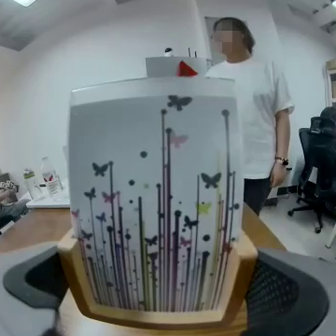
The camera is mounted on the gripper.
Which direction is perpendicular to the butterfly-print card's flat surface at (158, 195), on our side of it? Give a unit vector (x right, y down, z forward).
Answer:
(0.05, 0.03, -1.00)
